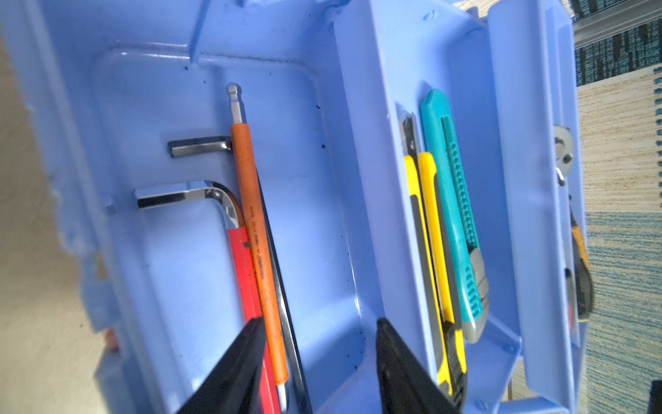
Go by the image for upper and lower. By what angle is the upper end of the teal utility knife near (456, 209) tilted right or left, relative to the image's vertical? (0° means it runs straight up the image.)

Left by 12°

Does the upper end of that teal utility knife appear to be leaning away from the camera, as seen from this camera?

No

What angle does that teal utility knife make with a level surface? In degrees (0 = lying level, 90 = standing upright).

3°

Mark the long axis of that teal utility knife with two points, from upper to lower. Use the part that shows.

(432, 90) and (484, 344)

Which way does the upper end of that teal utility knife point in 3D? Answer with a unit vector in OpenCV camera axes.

[-0.27, -0.95, -0.15]

